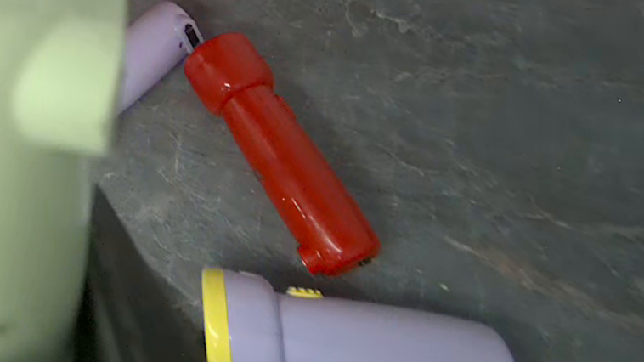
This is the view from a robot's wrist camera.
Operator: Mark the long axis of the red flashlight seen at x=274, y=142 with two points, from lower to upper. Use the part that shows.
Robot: x=353, y=267 and x=210, y=39
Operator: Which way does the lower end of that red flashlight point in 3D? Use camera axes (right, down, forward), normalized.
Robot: x=0.49, y=0.85, z=-0.17
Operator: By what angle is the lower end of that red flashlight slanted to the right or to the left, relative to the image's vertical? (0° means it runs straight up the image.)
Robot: To the right by 32 degrees
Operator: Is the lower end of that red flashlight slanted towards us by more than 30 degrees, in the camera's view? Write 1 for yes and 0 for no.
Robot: 0
